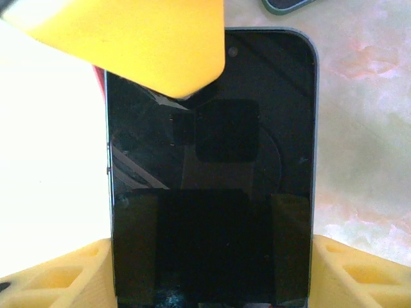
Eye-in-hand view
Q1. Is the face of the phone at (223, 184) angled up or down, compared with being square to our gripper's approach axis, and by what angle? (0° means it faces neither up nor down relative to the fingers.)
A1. 22 degrees up

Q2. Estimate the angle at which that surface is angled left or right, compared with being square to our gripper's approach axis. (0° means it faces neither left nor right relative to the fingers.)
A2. 1 degree right

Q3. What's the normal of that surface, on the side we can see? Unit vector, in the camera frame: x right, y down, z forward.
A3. x=0.00, y=0.05, z=-1.00

